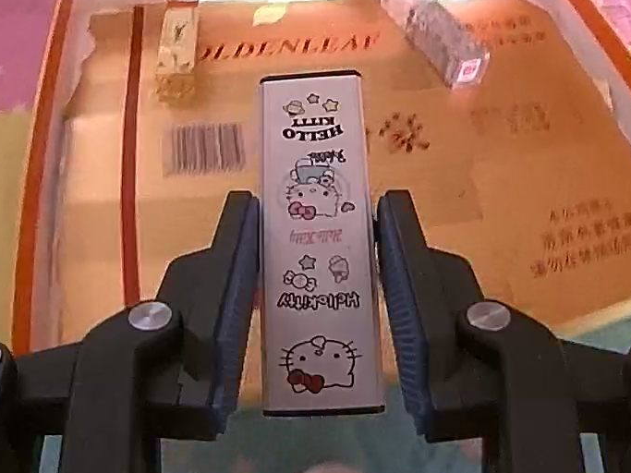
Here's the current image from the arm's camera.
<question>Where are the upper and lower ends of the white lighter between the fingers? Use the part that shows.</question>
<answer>309,71 and 332,415</answer>
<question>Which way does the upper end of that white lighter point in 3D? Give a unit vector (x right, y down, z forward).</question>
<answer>(-0.06, -0.95, 0.30)</answer>
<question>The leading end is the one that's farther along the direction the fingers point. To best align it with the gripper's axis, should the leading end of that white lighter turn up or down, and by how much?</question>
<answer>Turn it 40° down.</answer>
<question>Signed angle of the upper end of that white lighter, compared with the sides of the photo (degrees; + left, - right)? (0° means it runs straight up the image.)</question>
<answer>4</answer>
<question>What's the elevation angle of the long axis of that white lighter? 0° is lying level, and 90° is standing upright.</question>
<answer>11°.</answer>
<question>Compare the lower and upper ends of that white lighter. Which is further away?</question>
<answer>Upper.</answer>
